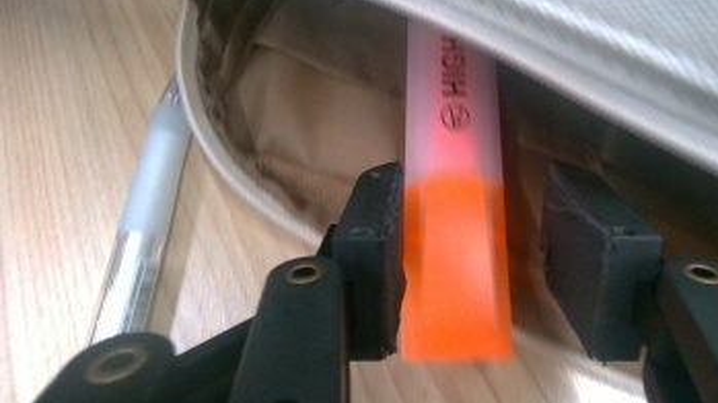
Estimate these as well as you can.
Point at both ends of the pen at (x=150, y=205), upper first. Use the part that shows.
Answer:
(x=181, y=81) and (x=117, y=342)
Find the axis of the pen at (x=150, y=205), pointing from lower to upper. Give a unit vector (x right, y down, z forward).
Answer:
[0.09, -0.97, 0.23]
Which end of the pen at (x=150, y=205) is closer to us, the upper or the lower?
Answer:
lower
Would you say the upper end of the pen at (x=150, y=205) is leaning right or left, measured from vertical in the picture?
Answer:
right
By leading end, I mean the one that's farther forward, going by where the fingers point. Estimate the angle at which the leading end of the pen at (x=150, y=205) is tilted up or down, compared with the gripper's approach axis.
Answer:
55 deg up
